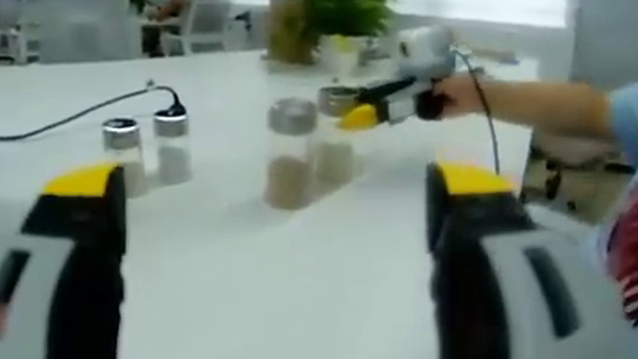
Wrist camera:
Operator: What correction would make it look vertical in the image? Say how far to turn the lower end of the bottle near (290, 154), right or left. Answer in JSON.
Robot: {"turn": "right", "degrees": 2}
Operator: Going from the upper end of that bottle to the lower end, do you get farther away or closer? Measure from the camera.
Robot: farther away
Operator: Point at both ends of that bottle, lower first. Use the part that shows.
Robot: (288, 209) and (292, 98)
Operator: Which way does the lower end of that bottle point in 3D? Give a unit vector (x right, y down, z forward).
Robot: (-0.05, 0.85, 0.52)
